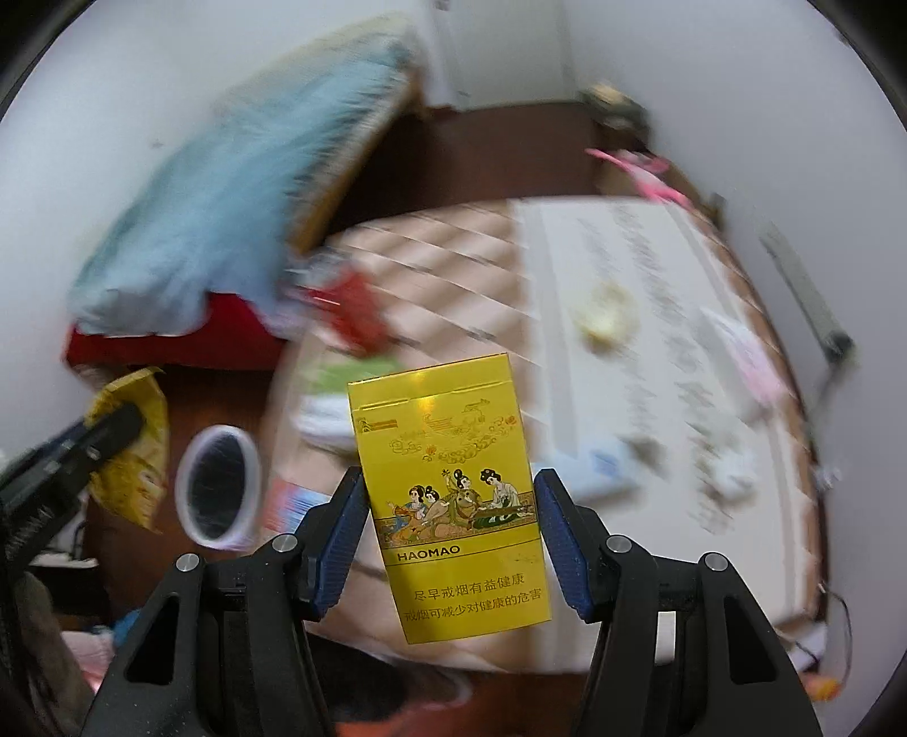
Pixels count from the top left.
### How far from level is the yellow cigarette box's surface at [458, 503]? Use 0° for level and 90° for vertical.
25 degrees

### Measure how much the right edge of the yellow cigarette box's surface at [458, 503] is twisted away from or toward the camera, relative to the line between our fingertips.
1 degree toward the camera

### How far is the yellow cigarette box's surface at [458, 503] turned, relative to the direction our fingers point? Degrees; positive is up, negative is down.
22

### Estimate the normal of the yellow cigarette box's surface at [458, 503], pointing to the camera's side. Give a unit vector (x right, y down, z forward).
(0.00, -0.17, -0.98)

